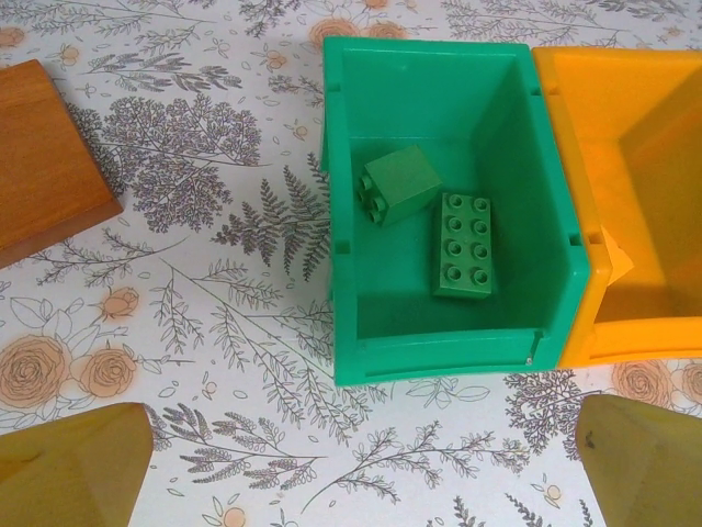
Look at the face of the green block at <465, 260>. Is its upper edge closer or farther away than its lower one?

Farther away

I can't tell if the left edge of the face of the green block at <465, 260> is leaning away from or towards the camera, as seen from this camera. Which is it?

Towards the camera

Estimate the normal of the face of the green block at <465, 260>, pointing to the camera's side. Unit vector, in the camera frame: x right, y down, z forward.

(0.07, -0.34, -0.94)

